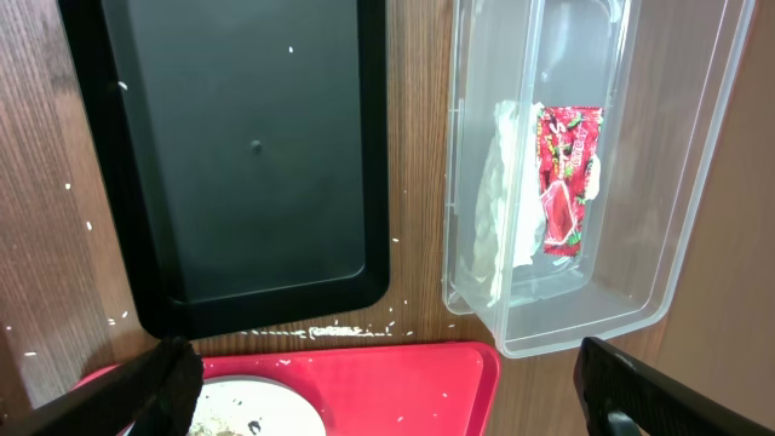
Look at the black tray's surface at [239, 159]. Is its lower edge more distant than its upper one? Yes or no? Yes
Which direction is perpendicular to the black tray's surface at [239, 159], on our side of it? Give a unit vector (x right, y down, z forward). [0.32, 0.30, -0.90]
